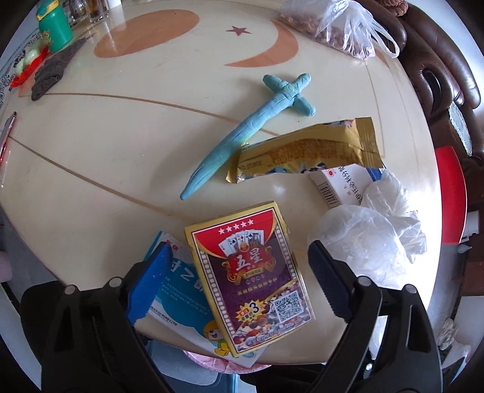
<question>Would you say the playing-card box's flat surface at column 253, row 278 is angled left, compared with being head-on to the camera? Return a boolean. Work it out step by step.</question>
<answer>Normal (right, down, forward): [0.16, -0.28, -0.95]
Result: False</answer>
